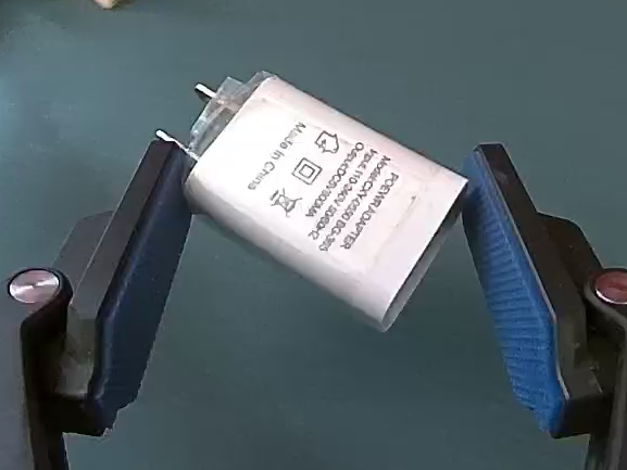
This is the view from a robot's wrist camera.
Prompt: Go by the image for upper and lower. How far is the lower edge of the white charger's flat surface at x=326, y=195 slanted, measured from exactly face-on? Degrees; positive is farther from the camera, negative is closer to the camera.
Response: -18

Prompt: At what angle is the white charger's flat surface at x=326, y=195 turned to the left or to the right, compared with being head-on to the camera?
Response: 4 degrees to the left

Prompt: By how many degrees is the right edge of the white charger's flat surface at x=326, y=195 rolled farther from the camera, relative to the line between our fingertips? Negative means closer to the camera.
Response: -4

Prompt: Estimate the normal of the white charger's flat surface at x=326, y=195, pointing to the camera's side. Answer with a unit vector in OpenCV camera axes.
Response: (-0.08, -0.26, -0.96)

